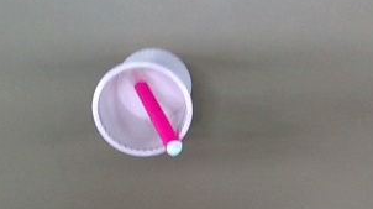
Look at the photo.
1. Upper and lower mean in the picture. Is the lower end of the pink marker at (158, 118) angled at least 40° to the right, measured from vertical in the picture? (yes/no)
no
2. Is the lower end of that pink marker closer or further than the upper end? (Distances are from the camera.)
closer
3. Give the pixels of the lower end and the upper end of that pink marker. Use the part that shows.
(179, 154) and (138, 81)
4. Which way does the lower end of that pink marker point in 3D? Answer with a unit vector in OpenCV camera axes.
x=0.41, y=0.65, z=-0.64
